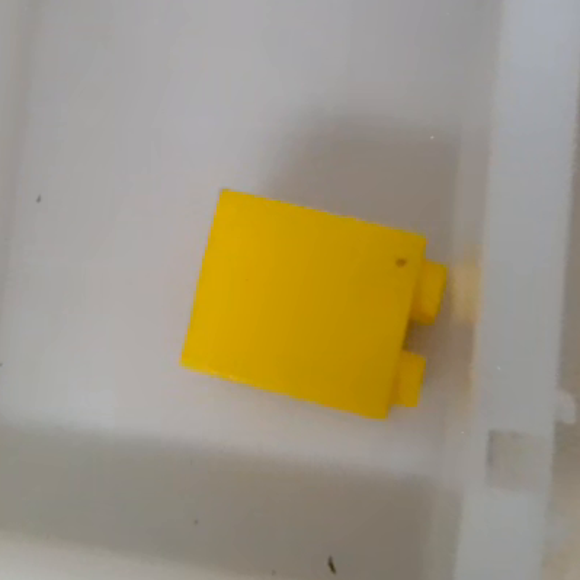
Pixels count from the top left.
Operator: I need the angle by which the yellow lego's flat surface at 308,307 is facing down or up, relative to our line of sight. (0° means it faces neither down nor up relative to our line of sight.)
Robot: up by 5 degrees
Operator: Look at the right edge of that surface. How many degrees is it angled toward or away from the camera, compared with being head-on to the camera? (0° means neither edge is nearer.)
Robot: toward by 6 degrees
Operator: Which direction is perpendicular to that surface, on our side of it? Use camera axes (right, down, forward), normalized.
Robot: x=-0.12, y=-0.11, z=-0.99
